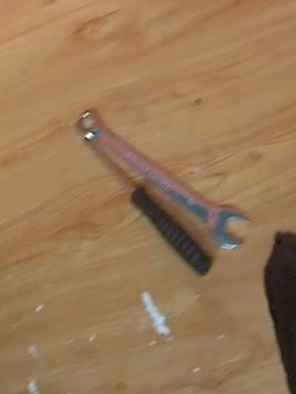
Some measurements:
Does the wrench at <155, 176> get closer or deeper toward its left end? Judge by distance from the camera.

deeper

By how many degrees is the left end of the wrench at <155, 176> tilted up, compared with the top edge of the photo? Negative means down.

36

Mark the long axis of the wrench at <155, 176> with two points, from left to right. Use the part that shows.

<78, 120> and <244, 239>

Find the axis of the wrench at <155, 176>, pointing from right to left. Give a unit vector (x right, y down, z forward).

x=-0.78, y=-0.51, z=0.37

